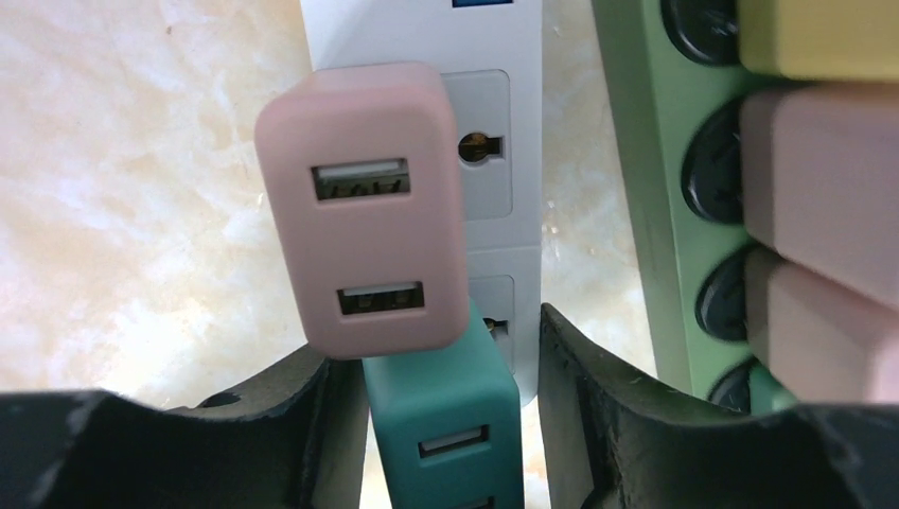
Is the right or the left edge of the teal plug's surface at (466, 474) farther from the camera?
right

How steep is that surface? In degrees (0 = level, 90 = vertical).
8 deg

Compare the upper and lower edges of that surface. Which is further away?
lower

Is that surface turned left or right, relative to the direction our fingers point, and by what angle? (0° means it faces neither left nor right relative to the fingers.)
right by 12 deg

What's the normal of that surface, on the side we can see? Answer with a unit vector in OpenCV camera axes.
[0.16, 0.34, -0.93]

